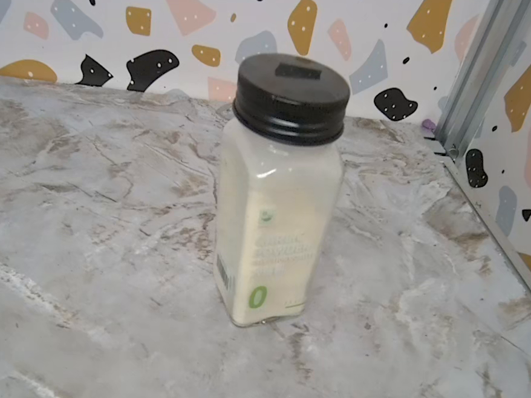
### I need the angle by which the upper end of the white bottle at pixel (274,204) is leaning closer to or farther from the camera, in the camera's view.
32 deg closer

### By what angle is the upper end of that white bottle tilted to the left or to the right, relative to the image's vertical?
9 deg right

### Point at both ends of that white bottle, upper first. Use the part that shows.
(296,56) and (255,328)

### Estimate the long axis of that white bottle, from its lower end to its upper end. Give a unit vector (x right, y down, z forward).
[0.13, -0.87, -0.48]

